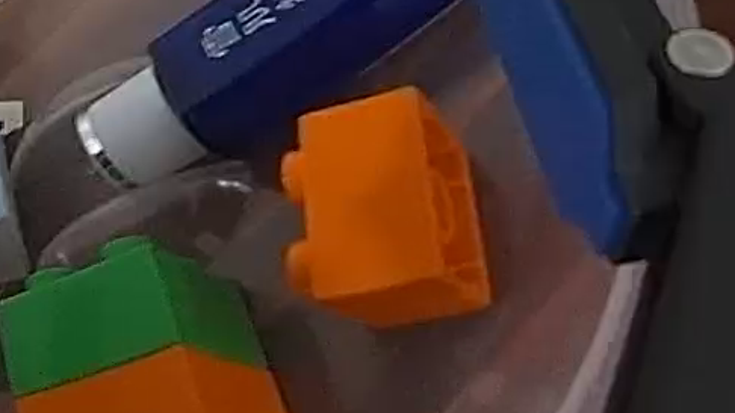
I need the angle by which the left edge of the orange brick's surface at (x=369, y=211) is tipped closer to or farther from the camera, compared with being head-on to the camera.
farther by 18 degrees
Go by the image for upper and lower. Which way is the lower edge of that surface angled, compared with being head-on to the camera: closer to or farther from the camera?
closer
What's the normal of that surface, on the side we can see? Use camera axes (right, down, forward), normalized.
[-0.31, -0.26, -0.92]
